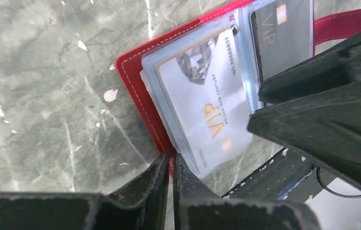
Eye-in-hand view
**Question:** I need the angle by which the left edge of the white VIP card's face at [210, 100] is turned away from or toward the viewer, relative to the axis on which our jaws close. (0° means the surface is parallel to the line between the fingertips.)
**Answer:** Toward the viewer by 32 deg.

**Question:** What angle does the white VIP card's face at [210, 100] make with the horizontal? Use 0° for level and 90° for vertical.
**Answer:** 4 deg.

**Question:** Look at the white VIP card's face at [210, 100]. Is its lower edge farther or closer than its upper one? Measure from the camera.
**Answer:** Farther.

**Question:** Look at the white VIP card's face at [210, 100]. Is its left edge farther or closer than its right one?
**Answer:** Closer.

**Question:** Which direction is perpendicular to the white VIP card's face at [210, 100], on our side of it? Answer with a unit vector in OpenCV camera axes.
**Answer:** [0.52, 0.25, -0.82]

